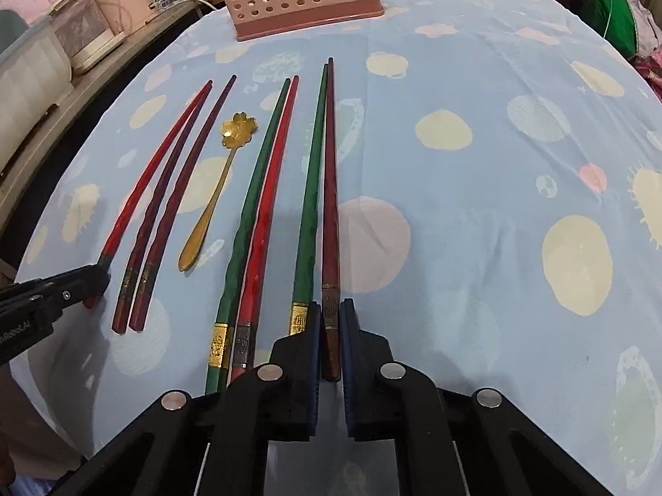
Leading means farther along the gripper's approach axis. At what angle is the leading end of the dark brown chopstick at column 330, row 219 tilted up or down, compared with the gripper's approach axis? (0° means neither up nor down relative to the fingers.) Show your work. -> Ends: upper column 330, row 58; lower column 331, row 381
Axis, lower to upper (right, down, forward): [0.00, -0.87, 0.50]
Fingers: [0.00, -0.30, 0.96]
Result: 43° up
